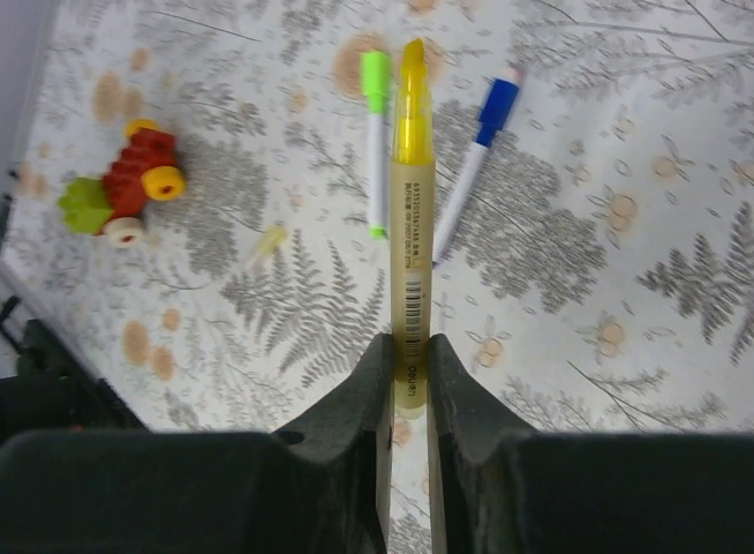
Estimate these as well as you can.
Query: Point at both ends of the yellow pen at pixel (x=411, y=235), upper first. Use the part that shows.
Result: (x=415, y=39) and (x=407, y=418)
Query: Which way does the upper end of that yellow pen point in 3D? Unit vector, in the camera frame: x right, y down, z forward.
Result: [-0.01, -0.90, -0.43]
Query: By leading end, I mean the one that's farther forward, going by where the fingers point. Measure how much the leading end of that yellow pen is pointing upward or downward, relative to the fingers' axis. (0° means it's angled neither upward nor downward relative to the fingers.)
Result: Up by 66°
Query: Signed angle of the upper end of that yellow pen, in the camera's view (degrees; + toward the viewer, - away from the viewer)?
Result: 24
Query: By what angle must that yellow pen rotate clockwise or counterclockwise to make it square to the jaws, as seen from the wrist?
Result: Turn it CCW by 2°
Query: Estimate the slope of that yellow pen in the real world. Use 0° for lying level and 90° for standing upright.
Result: 21°
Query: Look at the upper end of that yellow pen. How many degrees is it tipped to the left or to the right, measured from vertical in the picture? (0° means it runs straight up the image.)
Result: Right by 1°
